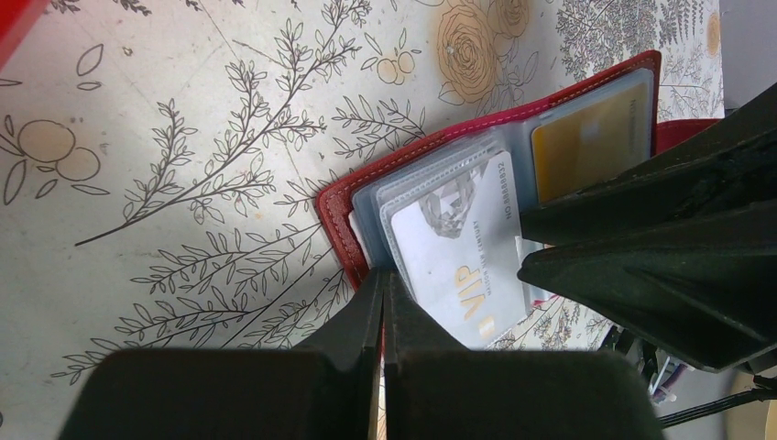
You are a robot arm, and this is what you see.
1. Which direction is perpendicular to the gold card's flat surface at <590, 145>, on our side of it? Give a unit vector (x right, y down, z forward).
x=0.34, y=0.41, z=-0.85
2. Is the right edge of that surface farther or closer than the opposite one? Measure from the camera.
farther
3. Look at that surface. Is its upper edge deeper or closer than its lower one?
closer
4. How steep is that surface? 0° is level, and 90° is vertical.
24°
